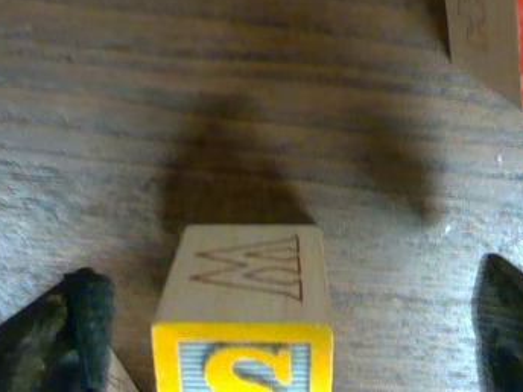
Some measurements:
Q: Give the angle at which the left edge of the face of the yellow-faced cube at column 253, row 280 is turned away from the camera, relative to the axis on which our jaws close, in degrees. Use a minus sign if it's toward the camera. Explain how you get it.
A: Normal (right, down, forward): [-0.03, -0.87, -0.49]
Line between the fingertips: [1.00, 0.01, -0.03]
Result: 2
